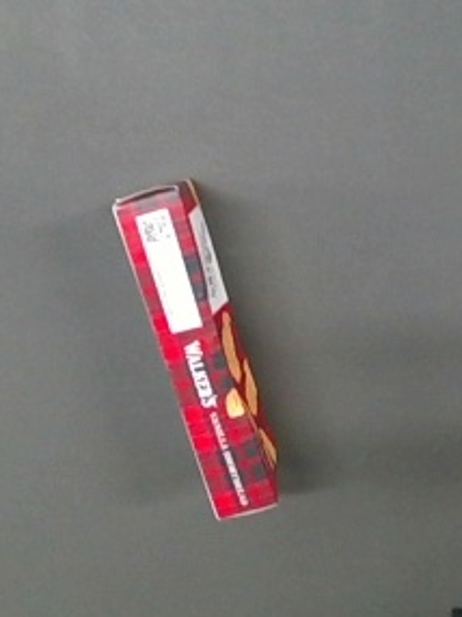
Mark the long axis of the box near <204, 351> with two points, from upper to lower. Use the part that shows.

<153, 189> and <255, 512>

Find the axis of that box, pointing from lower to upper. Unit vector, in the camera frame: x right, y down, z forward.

[-0.29, -0.95, -0.16]

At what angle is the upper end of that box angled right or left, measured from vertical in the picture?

left by 17 degrees

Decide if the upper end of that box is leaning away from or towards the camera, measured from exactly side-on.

towards the camera

